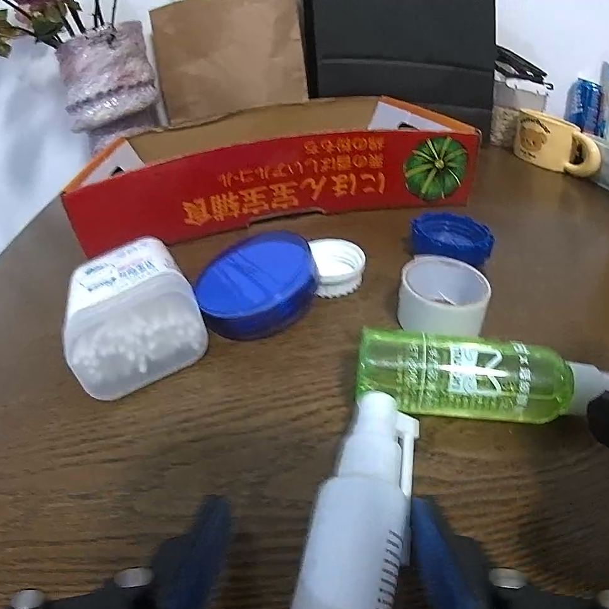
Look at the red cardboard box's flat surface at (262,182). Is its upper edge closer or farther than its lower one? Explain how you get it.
Normal (right, down, forward): (0.21, 0.62, -0.76)
Result: closer
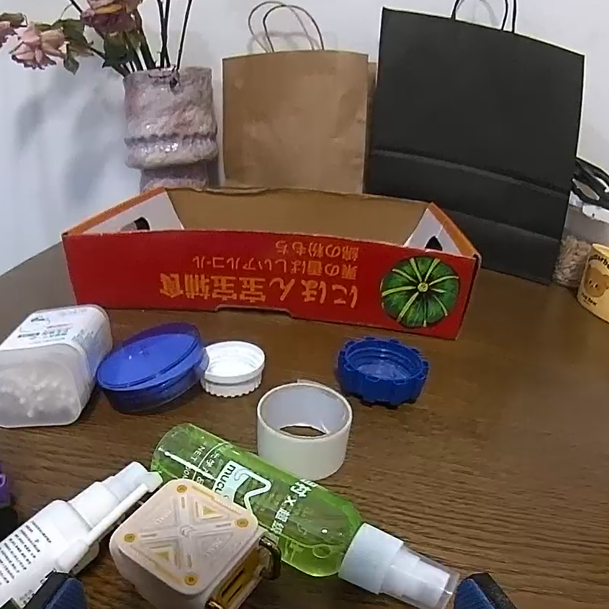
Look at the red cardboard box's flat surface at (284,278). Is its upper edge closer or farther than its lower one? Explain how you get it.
Normal (right, down, forward): (-0.11, 0.45, -0.89)
Result: closer
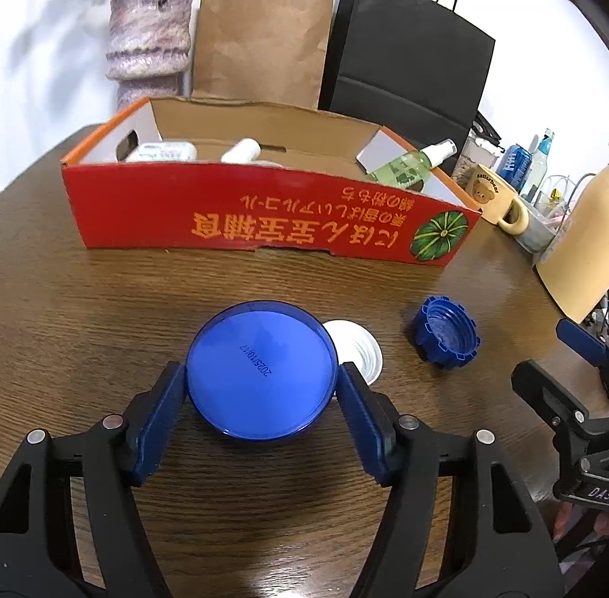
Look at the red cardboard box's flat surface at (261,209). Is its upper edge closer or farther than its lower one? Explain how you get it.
Normal (right, down, forward): (0.17, 0.81, -0.56)
Result: closer
